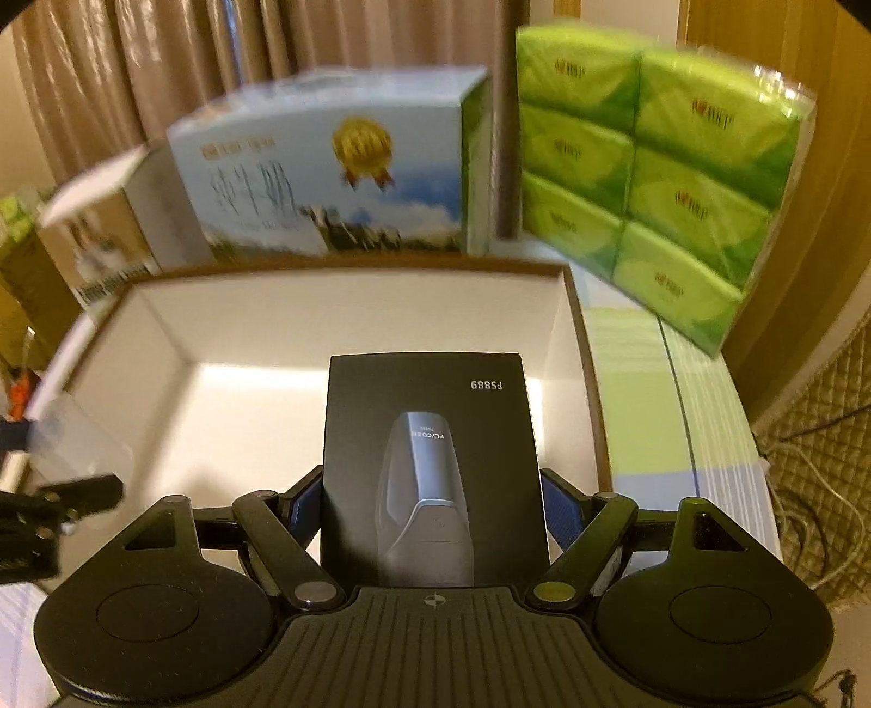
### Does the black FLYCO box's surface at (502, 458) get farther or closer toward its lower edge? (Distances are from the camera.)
Closer.

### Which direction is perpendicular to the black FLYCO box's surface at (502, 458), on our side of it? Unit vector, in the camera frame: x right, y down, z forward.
[0.03, -0.52, -0.85]

